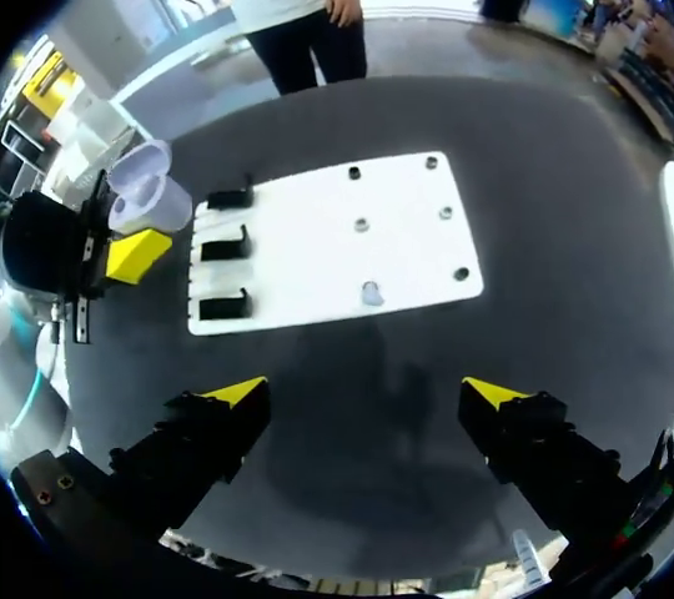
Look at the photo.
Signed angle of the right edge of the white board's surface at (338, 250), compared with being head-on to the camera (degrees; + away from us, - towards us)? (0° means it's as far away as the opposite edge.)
-13

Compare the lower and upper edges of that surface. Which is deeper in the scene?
upper

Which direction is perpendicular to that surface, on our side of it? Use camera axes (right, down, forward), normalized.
x=-0.22, y=-0.16, z=-0.96

